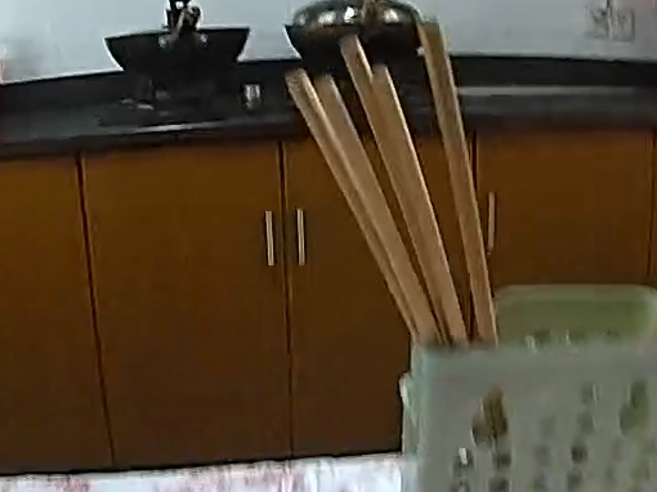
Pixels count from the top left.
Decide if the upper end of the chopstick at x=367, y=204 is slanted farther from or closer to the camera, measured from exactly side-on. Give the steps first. Ends: upper x=302, y=66; lower x=428, y=345
Axis, lower to upper (right, down, forward): (-0.39, -0.82, -0.42)
Result: Closer
